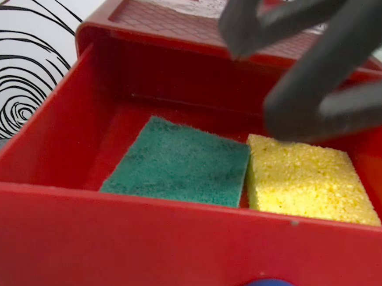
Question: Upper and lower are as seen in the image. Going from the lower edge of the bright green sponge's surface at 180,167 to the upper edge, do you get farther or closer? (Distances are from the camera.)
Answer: farther

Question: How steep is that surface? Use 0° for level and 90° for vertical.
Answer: 4°

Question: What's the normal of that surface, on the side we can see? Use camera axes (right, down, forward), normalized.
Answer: [0.13, -0.82, -0.56]

